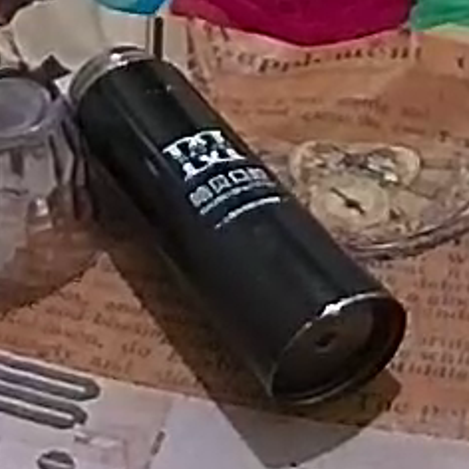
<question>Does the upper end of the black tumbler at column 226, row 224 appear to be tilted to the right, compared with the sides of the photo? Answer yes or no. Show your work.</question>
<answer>Ends: upper column 96, row 57; lower column 362, row 384
Result: no</answer>
